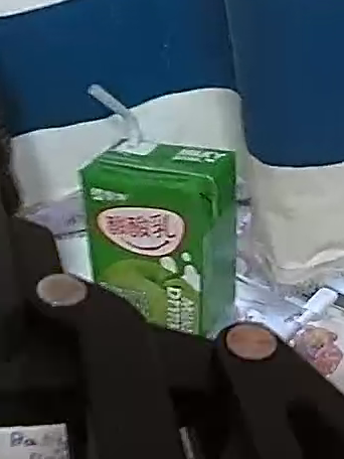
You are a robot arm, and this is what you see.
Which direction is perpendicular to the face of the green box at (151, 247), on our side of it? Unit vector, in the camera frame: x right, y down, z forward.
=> x=-0.46, y=0.48, z=-0.74
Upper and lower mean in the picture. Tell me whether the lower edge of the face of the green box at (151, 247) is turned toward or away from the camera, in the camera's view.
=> Away from the camera.
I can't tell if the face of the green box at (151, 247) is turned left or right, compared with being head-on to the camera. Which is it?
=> Left.
